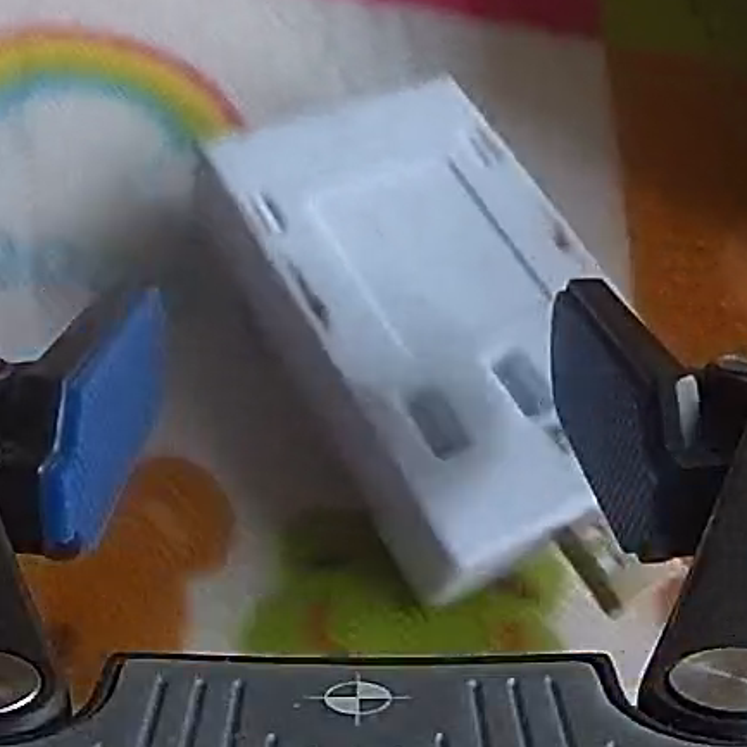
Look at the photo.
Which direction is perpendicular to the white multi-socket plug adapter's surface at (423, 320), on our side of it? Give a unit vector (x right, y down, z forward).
(0.24, -0.51, -0.83)
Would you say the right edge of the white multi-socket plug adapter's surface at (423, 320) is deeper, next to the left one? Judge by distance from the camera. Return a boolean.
true
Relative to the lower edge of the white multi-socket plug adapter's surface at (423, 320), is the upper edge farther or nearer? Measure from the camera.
farther
